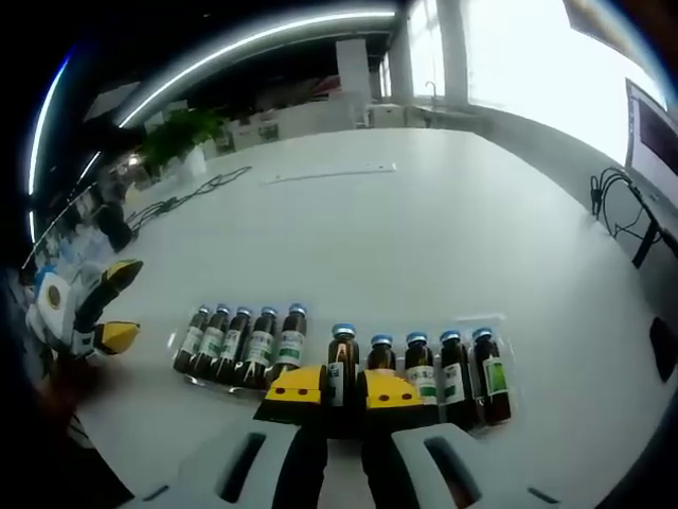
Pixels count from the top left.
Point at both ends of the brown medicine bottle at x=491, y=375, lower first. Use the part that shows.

x=499, y=423 and x=480, y=328

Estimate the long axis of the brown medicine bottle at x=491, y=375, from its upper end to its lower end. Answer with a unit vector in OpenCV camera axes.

x=-0.13, y=0.62, z=-0.77

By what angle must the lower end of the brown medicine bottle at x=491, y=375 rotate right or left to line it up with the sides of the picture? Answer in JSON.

{"turn": "left", "degrees": 11}

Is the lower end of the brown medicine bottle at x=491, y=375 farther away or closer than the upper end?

closer

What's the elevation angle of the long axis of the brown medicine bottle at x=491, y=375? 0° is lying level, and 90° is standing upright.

2 degrees

